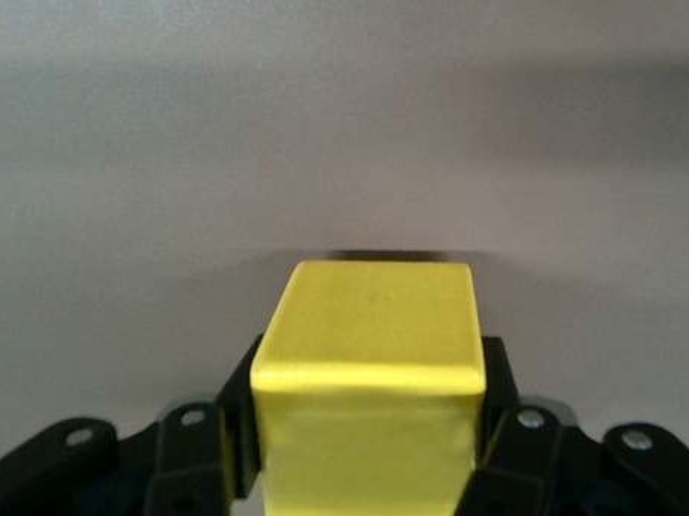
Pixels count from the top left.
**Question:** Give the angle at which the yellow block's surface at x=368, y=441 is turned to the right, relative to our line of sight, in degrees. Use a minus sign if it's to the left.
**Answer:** -6

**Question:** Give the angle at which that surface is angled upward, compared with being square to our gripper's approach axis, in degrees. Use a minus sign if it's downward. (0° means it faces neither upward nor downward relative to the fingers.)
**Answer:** -10

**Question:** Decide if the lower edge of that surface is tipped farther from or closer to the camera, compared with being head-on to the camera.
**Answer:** Farther

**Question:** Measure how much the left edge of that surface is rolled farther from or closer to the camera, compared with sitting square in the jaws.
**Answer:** Farther by 1°

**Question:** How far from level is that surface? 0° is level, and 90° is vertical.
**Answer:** 3°

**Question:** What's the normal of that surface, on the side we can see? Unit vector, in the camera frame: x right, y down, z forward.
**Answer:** [-0.12, 0.44, -0.89]

